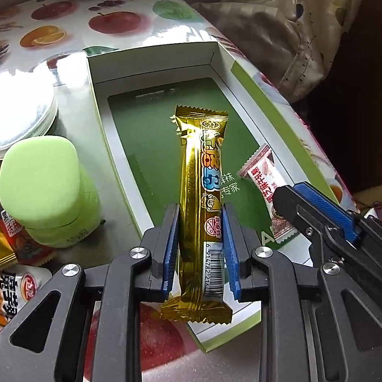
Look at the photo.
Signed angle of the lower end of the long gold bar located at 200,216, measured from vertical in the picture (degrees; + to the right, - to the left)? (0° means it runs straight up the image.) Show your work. Ends: lower 201,325; upper 199,105
Result: 1
